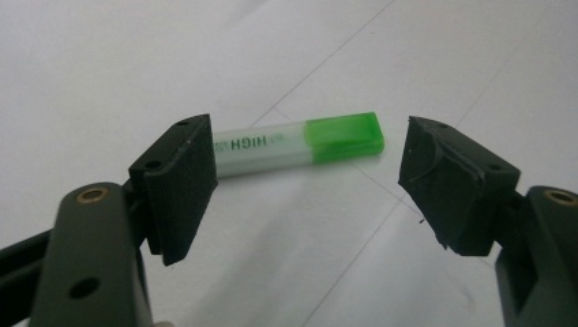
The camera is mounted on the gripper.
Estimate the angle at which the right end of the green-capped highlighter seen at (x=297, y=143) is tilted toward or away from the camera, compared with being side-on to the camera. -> 5° away
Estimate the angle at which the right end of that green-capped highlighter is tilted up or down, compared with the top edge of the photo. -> 9° up
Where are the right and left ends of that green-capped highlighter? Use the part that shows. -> (x=382, y=130) and (x=214, y=156)
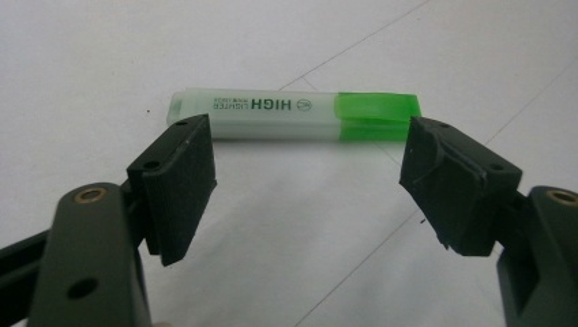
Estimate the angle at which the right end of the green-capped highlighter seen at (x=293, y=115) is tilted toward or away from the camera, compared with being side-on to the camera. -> 1° away
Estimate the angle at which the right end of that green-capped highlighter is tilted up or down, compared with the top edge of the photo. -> 2° down
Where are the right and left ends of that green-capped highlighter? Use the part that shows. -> (x=419, y=120) and (x=167, y=110)
